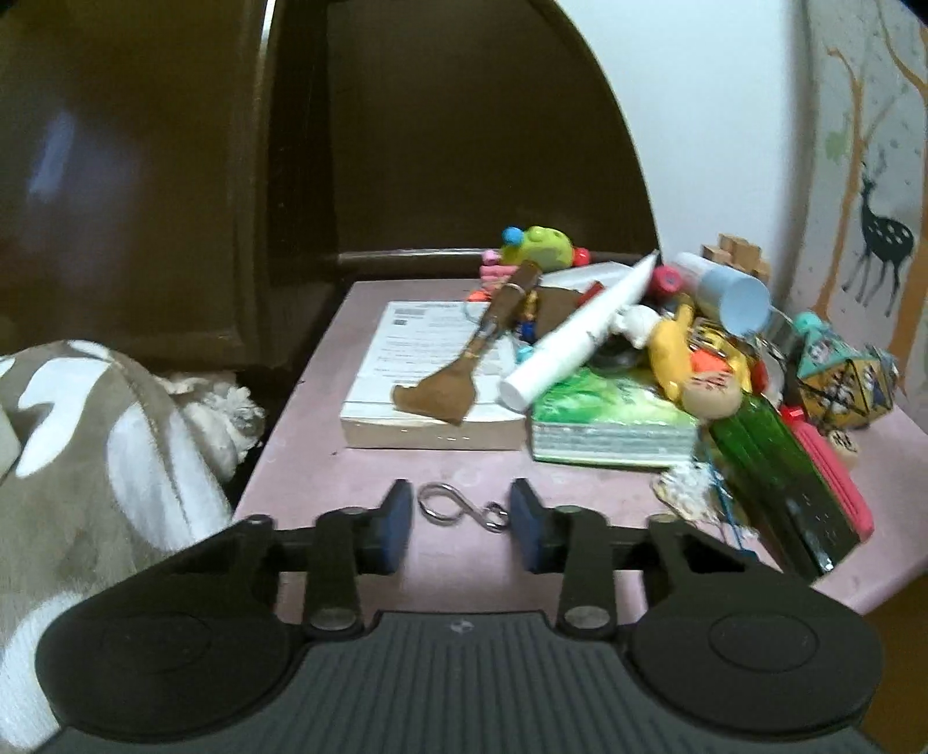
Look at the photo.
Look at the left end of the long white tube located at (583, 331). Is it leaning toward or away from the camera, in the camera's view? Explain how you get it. Ends: left (505, 406); right (659, 256)
Axis, right to left (right, down, forward): [-0.70, 0.59, -0.41]
Result: toward
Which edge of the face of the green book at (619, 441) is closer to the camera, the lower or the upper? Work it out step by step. Normal (right, down, forward): [-0.25, 0.37, -0.89]
Result: upper
